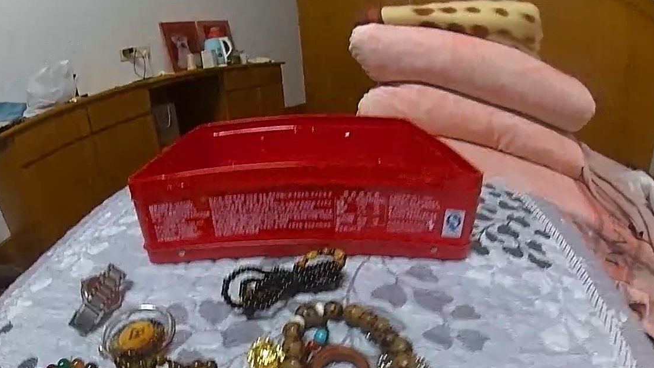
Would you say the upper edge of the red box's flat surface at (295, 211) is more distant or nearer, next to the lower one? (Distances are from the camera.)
Nearer.
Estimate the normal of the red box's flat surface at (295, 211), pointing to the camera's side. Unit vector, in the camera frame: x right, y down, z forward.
(0.05, 0.31, -0.95)
